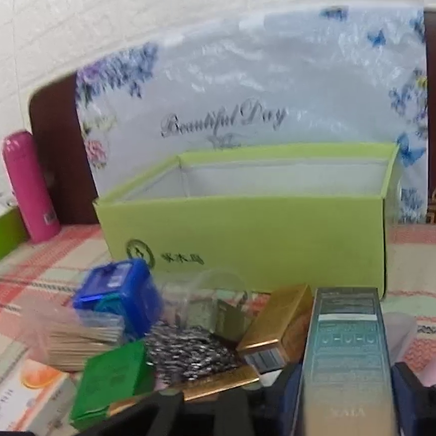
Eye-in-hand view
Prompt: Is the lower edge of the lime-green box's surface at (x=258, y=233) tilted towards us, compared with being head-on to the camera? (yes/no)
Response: no

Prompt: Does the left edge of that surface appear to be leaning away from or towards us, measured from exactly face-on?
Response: away from us

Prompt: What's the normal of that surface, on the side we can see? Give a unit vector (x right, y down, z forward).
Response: (-0.46, 0.43, -0.78)

